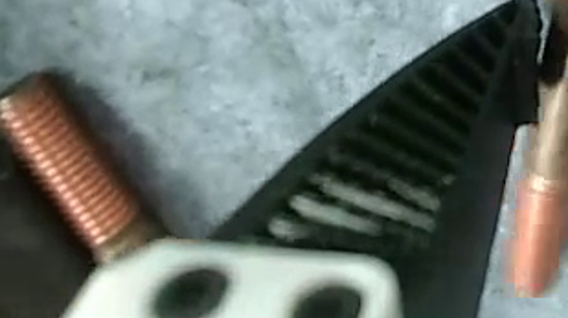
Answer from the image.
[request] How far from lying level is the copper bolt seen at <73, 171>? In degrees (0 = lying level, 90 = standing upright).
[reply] 6°
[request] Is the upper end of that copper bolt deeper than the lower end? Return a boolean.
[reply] false
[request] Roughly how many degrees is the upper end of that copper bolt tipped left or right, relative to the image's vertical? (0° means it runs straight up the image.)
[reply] left by 36°
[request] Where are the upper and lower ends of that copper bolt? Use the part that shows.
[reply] <11, 87> and <134, 254>
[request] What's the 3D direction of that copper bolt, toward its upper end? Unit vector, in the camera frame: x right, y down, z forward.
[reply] (-0.51, -0.77, -0.39)
